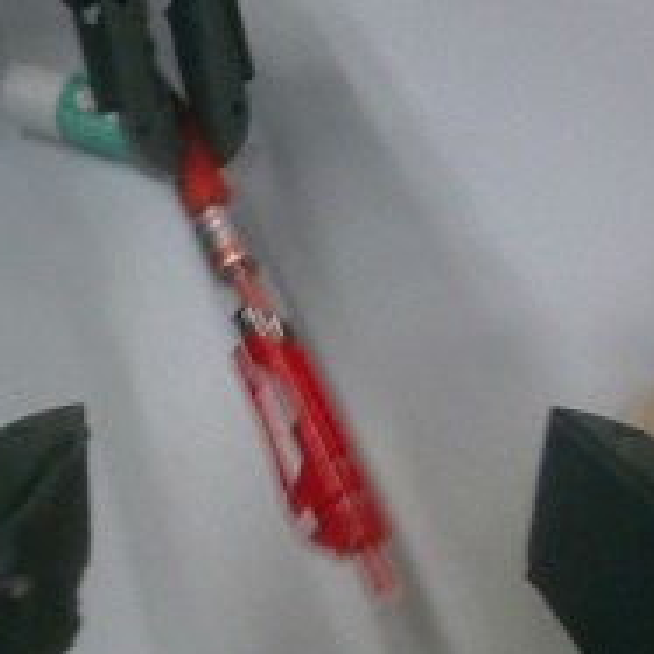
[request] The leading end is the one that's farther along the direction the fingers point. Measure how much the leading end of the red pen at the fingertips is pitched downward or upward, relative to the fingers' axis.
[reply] 40° upward
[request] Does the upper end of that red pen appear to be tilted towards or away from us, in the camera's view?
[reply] Away from us
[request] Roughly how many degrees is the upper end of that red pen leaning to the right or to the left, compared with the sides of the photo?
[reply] 23° to the left
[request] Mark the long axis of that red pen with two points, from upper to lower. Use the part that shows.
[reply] (169, 114) and (374, 601)
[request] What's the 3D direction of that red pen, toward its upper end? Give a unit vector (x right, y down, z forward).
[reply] [-0.36, -0.75, 0.56]
